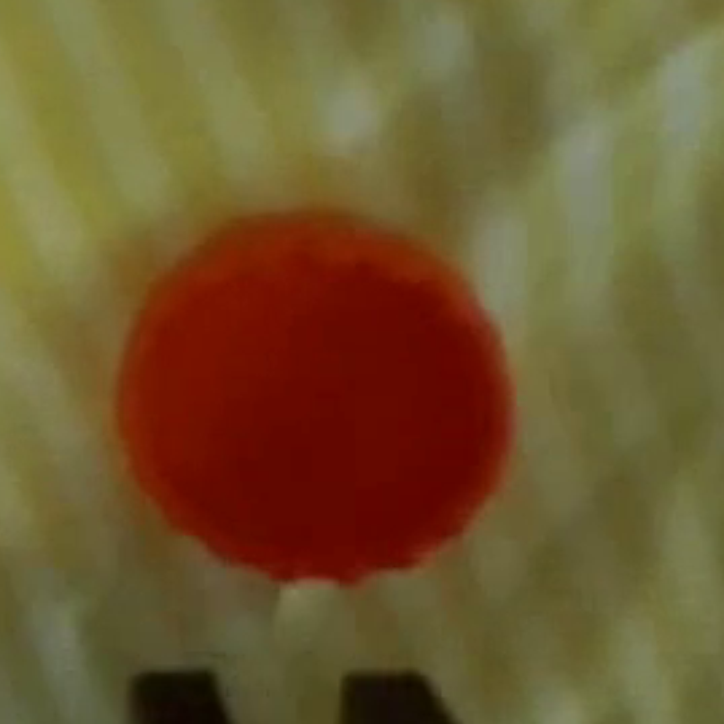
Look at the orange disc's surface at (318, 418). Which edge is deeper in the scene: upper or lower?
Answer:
lower
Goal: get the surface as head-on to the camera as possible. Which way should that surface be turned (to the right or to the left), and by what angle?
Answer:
turn it left by 6°
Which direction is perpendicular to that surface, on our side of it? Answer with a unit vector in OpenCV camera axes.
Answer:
(0.12, 0.33, -0.94)
